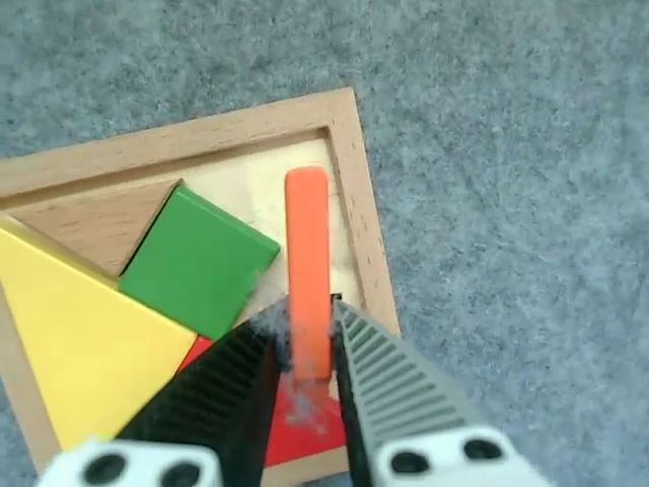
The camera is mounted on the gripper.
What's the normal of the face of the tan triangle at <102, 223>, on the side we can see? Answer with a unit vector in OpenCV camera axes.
[0.09, 0.12, -0.99]
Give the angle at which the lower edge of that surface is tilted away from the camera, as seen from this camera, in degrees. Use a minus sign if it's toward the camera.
5
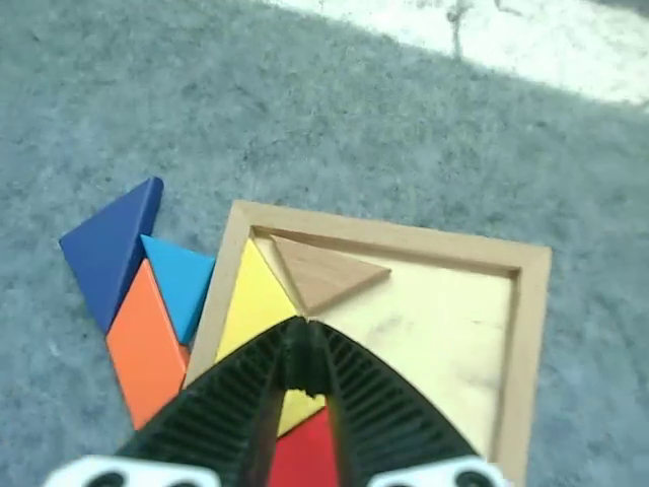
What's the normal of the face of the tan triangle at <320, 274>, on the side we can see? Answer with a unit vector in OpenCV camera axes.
[-0.12, -0.28, -0.95]
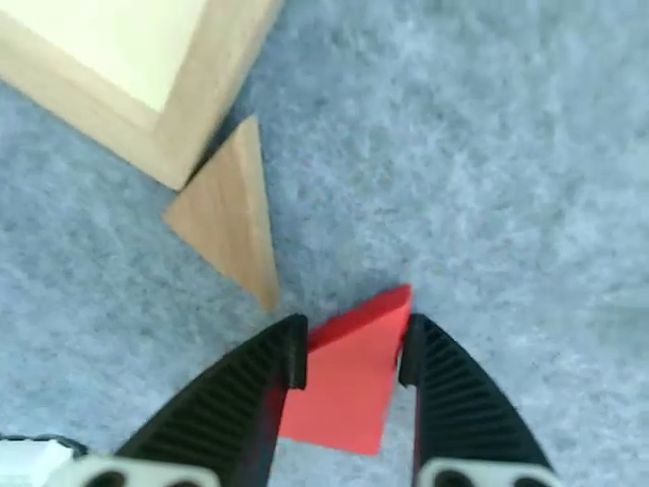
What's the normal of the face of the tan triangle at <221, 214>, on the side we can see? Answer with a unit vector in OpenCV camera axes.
[-0.29, 0.55, -0.78]
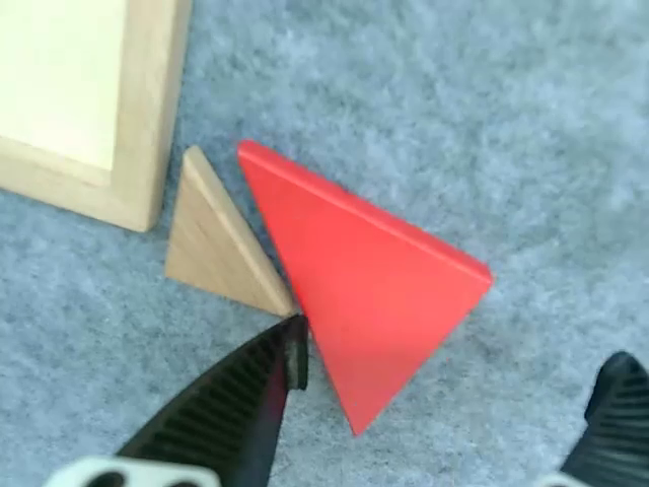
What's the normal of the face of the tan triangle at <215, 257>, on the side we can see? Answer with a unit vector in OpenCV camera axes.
[-0.14, 0.49, -0.86]
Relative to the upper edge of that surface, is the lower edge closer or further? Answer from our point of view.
further
